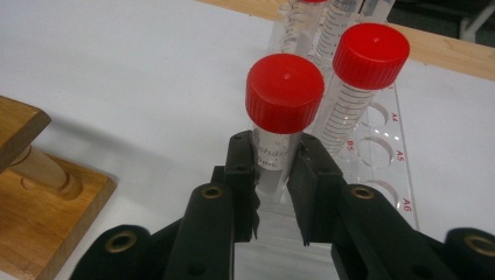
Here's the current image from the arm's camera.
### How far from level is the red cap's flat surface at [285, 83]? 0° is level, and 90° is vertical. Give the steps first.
Normal (right, down, forward): (-0.02, -0.52, -0.85)
Up: (0.03, -0.54, -0.84)
Result: 3 degrees

